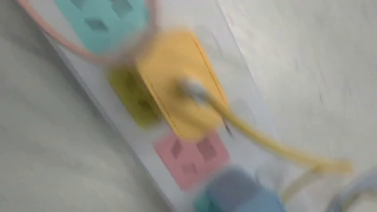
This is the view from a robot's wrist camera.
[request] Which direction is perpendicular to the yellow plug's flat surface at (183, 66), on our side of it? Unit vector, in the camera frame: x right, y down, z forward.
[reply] (0.27, 0.14, -0.95)
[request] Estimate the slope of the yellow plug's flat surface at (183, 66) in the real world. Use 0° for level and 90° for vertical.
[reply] 1 degree
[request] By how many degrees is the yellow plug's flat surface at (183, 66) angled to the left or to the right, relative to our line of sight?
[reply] 15 degrees to the right
